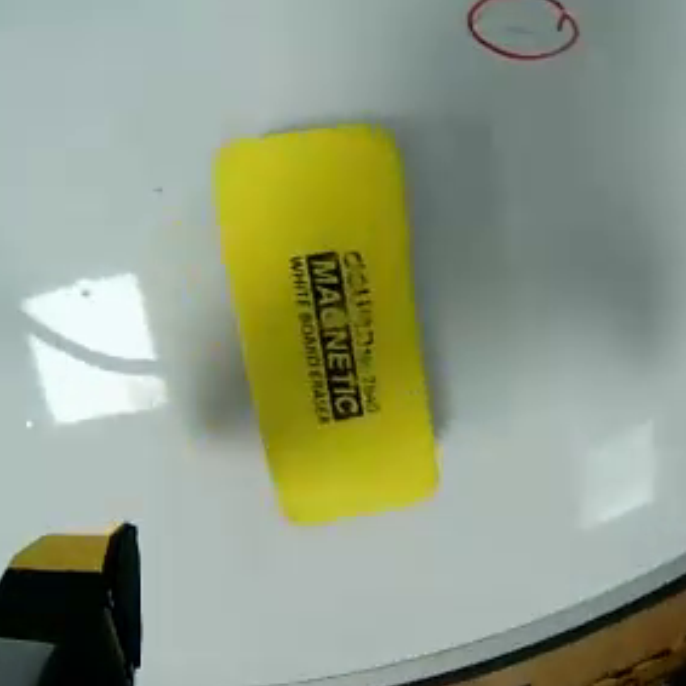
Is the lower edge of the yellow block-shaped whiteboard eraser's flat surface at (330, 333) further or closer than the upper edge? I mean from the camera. further
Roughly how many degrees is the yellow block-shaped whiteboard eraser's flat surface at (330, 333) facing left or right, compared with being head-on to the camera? 6° right
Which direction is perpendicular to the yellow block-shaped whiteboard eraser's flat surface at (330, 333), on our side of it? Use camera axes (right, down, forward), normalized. (0.12, 0.23, -0.96)
